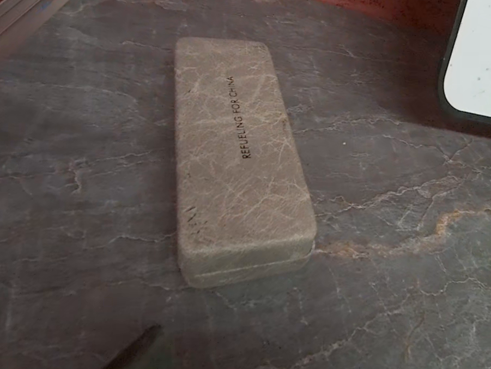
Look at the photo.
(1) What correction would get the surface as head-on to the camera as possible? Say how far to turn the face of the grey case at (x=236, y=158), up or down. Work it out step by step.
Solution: Normal (right, down, forward): [0.10, -0.61, -0.79]
Result: turn it 41° down
